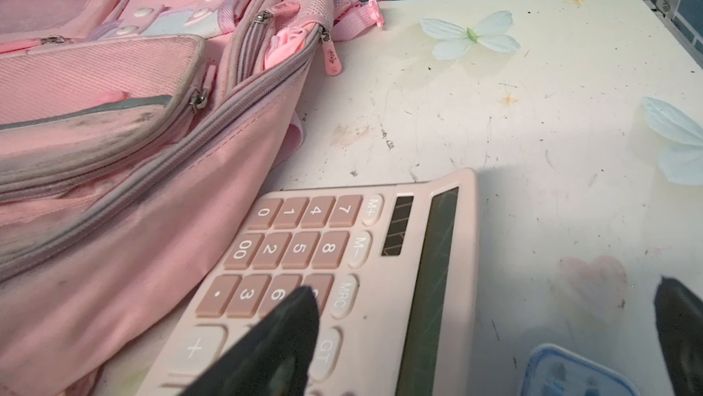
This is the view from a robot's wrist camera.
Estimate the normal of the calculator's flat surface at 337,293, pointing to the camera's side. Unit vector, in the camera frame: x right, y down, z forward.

[-0.41, -0.59, -0.70]

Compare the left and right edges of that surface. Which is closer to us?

right

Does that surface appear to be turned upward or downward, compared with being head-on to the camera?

up

